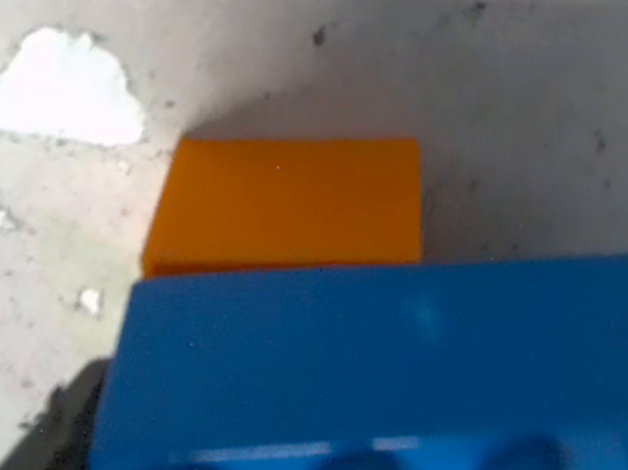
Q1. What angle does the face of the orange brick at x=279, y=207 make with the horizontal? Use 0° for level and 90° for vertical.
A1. 84 degrees.

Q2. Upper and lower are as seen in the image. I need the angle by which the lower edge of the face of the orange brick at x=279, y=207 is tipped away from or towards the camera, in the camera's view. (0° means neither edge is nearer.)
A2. Towards by 51 degrees.

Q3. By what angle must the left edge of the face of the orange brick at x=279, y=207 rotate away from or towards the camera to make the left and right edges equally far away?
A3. Turn it towards the camera by 2 degrees.

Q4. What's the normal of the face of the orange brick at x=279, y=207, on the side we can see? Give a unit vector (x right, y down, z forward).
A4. x=-0.01, y=-0.76, z=-0.65

